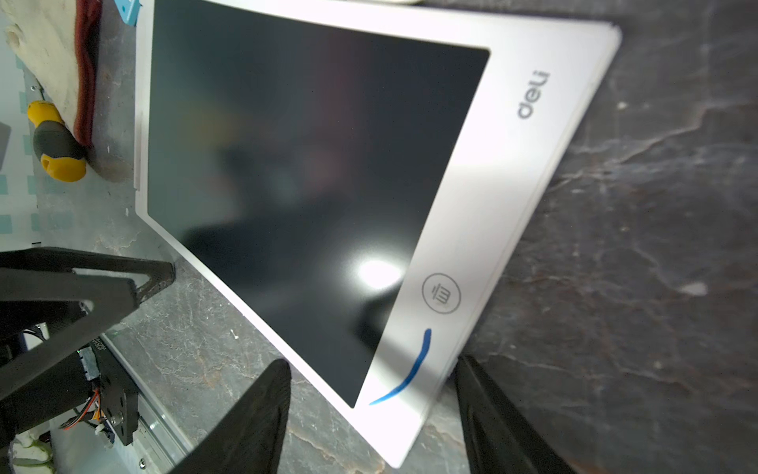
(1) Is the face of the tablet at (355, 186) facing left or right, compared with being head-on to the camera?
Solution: Left.
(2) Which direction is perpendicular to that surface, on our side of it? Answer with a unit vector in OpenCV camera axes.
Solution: [-0.48, 0.14, -0.86]
